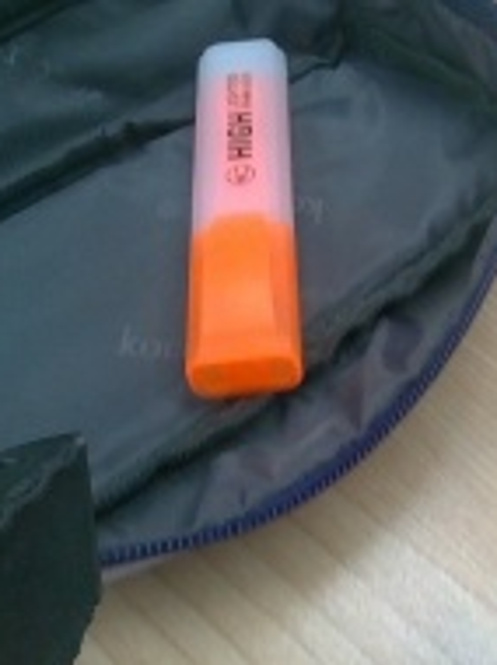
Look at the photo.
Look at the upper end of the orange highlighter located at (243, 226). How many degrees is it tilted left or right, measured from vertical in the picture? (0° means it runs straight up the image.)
0 deg
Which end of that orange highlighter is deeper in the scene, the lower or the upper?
Upper
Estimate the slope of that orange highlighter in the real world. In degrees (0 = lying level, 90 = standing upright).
3 deg
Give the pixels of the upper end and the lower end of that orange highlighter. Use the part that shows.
(243, 38) and (244, 396)
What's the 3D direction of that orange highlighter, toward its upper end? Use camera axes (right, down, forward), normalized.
x=0.00, y=-0.76, z=0.65
